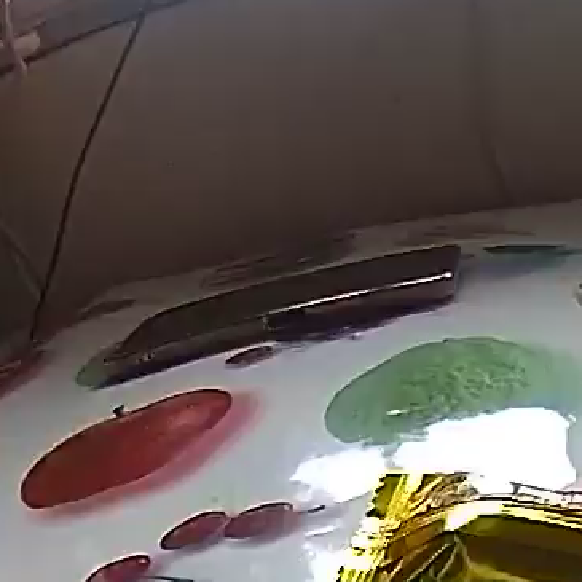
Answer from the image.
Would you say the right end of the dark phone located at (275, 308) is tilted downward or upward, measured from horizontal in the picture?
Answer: Upward
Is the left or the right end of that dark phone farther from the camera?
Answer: The left end
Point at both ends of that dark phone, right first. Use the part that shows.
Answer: (462, 271) and (93, 362)
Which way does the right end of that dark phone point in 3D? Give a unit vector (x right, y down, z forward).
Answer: x=0.95, y=-0.19, z=-0.24
